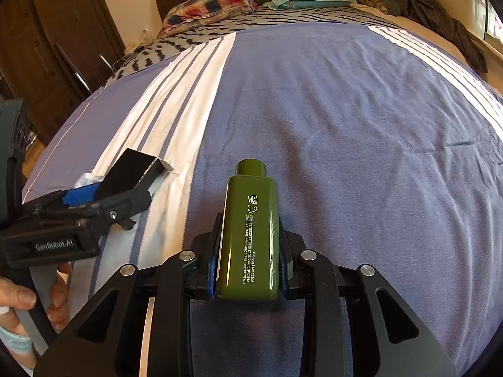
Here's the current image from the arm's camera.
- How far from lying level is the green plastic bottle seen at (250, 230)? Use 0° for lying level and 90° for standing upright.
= 3°.
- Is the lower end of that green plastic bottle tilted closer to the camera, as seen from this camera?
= Yes.
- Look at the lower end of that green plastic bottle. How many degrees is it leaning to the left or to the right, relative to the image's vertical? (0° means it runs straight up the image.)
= Left by 2°.
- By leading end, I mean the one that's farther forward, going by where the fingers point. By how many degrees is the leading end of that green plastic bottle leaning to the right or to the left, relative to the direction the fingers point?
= Right by 3°.
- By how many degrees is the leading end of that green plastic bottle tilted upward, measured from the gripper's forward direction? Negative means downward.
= 33
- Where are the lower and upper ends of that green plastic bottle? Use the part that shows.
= (247, 300) and (252, 158)
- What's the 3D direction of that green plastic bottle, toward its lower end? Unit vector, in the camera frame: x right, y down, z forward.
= [-0.02, 0.79, -0.61]
